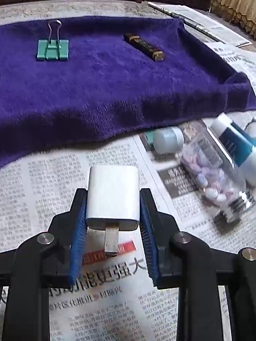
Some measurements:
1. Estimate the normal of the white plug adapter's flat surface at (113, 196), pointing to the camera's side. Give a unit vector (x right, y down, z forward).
[0.00, -0.42, -0.91]
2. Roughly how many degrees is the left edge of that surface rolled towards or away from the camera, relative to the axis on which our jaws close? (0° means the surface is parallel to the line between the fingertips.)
4° away from the camera.
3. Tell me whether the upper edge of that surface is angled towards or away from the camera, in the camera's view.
Away from the camera.
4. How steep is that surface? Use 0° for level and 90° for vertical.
14°.
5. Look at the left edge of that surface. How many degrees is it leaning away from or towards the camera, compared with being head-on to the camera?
3° away from the camera.
